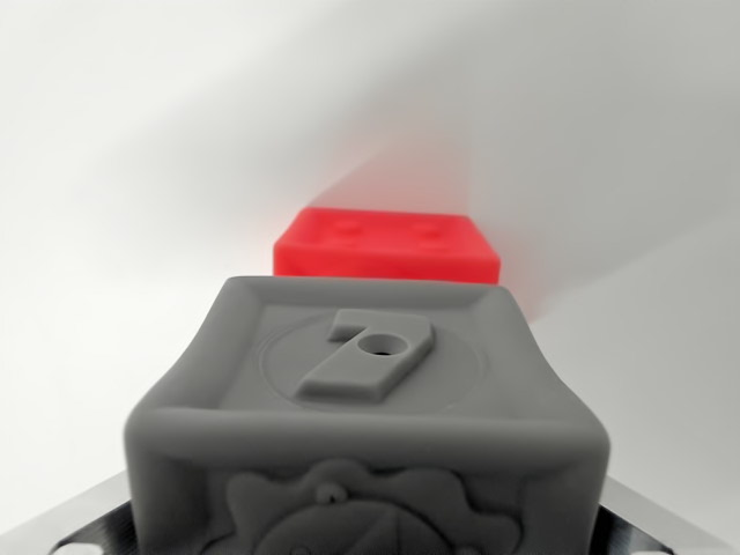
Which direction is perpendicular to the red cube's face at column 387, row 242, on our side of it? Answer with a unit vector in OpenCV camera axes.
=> [0.05, -0.95, -0.30]
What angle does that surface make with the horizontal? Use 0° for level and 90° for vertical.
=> 90°
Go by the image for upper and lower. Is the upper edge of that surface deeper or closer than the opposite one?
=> deeper
